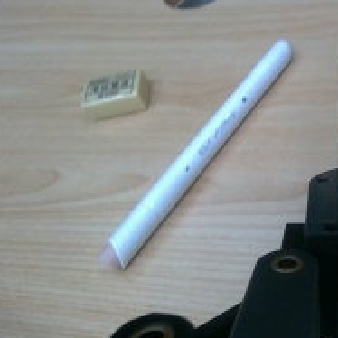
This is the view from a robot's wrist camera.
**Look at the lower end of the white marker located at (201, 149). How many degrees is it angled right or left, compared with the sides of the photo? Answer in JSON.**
{"direction": "left", "degrees": 39}

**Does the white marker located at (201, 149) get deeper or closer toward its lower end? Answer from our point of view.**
closer

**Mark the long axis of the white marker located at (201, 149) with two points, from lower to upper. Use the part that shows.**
(108, 264) and (288, 44)

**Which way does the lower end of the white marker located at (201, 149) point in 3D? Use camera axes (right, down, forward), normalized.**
[-0.60, 0.76, -0.25]

